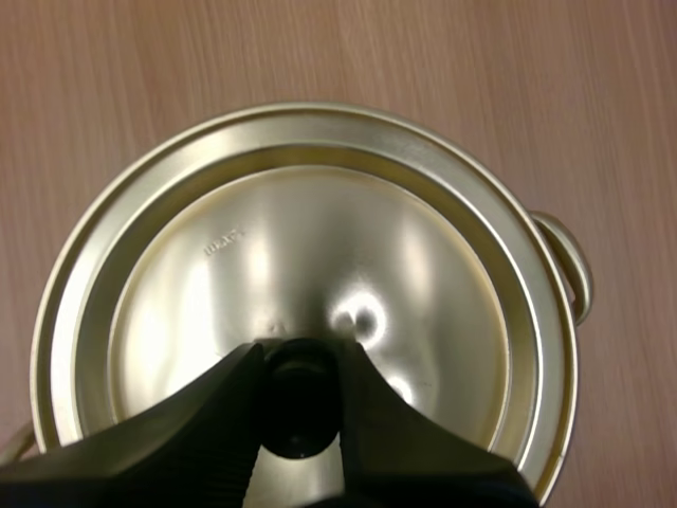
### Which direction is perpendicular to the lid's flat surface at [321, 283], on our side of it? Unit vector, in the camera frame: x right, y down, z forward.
(0.02, -0.05, -1.00)

